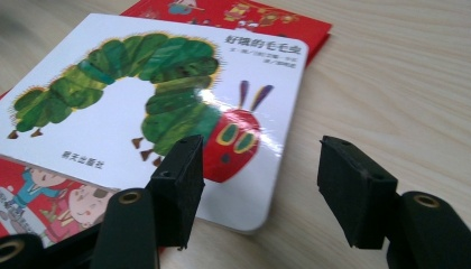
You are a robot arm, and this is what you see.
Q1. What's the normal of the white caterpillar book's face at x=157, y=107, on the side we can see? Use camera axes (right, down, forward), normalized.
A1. x=-0.08, y=-0.52, z=-0.85

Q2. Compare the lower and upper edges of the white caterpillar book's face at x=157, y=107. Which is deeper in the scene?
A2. Upper.

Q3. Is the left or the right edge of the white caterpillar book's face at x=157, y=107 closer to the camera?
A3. Right.

